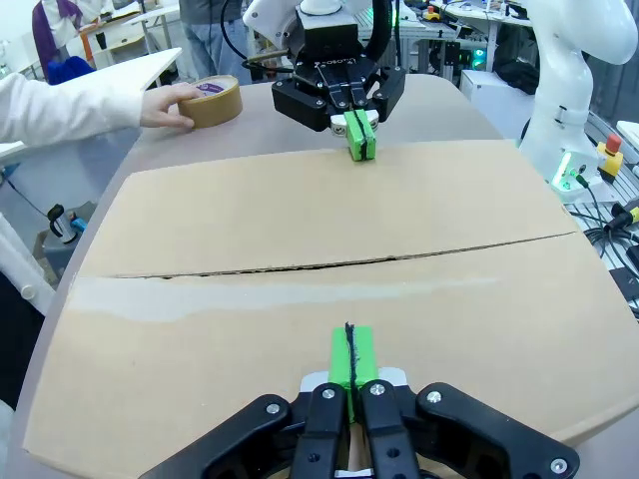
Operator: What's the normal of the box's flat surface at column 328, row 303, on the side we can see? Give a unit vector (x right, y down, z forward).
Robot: x=-0.05, y=-0.72, z=-0.69
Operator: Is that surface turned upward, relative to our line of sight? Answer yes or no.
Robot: yes
